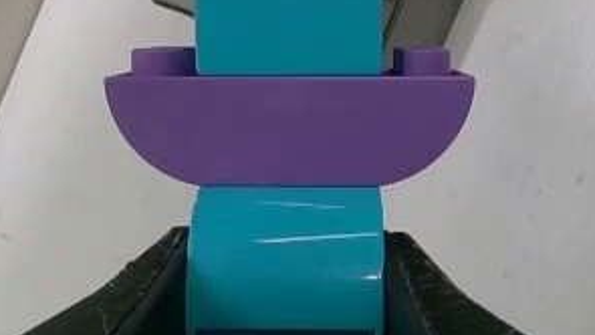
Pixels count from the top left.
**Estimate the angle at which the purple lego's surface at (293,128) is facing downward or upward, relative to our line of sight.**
10° down

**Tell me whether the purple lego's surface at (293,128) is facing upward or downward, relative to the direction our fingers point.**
up

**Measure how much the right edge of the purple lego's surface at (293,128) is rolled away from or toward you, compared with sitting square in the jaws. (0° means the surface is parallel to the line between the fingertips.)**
2° toward

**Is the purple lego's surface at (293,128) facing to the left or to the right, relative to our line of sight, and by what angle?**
4° left

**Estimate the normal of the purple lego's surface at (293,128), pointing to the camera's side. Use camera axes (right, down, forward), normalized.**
x=-0.06, y=0.21, z=-0.98

